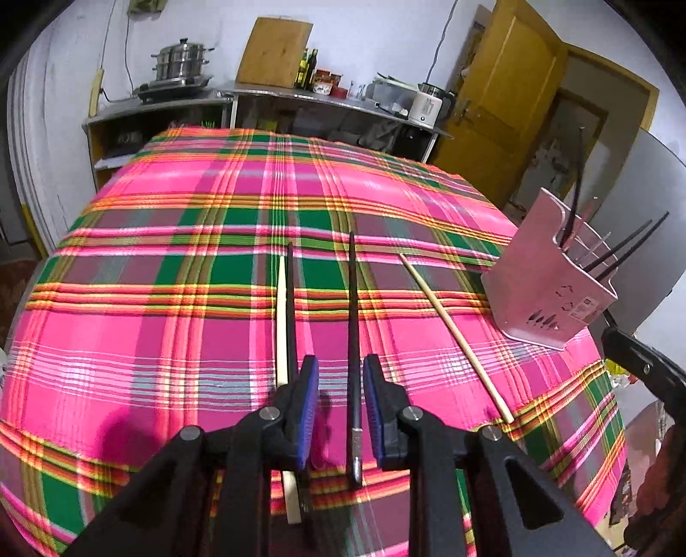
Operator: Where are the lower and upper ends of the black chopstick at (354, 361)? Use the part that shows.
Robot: (354, 489) and (351, 232)
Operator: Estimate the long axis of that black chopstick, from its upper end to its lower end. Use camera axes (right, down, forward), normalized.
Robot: (-0.01, 0.71, -0.71)
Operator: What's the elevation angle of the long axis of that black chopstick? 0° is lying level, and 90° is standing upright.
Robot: 1°
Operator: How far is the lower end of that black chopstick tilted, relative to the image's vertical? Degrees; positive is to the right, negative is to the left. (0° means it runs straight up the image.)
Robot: 1
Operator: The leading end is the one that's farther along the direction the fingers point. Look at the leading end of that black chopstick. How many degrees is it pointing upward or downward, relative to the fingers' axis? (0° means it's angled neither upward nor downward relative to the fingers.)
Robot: upward by 33°
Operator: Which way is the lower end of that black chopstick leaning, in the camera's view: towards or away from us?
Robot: towards us
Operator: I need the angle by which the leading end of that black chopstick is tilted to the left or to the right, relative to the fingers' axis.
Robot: to the right by 2°
